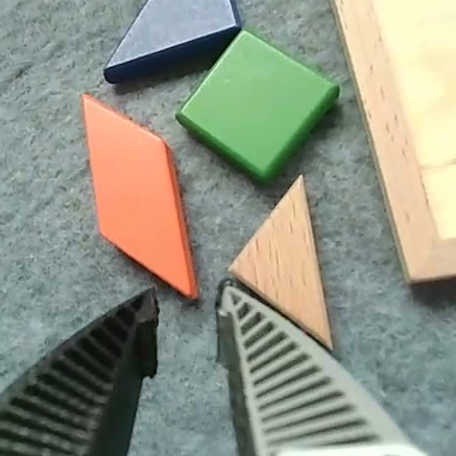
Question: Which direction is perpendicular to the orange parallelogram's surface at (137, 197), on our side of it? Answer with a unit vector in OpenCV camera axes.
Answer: x=-0.17, y=-0.20, z=-0.97

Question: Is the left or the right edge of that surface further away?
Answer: the left edge

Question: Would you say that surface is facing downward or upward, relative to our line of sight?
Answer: upward

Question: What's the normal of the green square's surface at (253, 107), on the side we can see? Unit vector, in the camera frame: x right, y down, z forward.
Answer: x=-0.16, y=-0.20, z=-0.97

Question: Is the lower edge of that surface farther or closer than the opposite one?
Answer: closer

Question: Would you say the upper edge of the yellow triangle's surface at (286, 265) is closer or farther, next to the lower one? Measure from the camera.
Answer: farther

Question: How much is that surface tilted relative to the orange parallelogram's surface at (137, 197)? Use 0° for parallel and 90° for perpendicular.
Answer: 1 deg

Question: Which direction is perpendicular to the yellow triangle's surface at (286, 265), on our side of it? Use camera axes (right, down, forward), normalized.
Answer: x=-0.16, y=-0.21, z=-0.96

